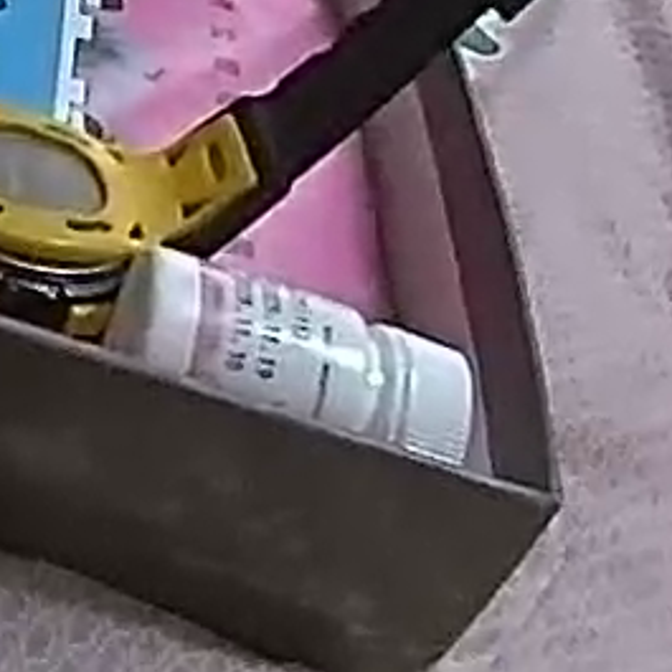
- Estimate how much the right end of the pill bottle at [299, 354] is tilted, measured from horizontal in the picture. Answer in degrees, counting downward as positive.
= 18
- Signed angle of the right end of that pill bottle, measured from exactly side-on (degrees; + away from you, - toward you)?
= 19
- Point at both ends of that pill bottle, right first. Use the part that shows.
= [479, 415] and [117, 297]
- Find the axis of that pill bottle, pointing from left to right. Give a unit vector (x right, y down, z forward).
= x=0.90, y=0.27, z=0.35
